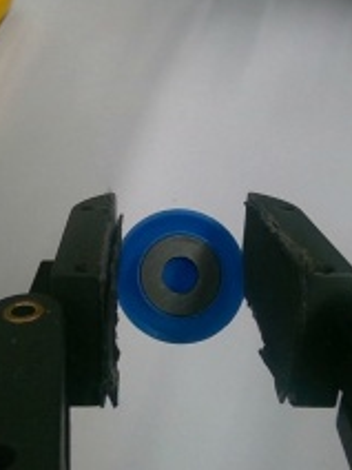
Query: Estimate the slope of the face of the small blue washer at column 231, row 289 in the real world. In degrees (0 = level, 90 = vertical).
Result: 18°
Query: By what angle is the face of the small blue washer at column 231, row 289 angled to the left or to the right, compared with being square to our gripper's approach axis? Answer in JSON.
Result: {"direction": "left", "degrees": 1}
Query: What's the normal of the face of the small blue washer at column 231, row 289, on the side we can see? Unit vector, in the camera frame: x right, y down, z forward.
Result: (0.06, -0.15, -0.99)
